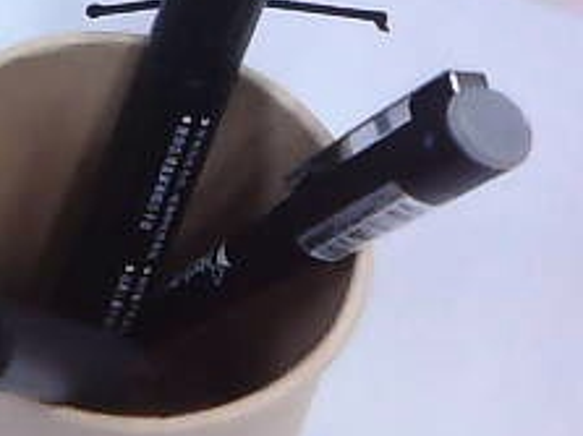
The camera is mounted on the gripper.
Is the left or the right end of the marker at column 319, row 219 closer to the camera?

right

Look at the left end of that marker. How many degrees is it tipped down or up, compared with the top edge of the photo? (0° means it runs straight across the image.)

down by 32°

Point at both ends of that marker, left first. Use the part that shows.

column 138, row 333 and column 509, row 98

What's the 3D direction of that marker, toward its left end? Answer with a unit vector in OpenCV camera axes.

[-0.48, 0.35, 0.80]

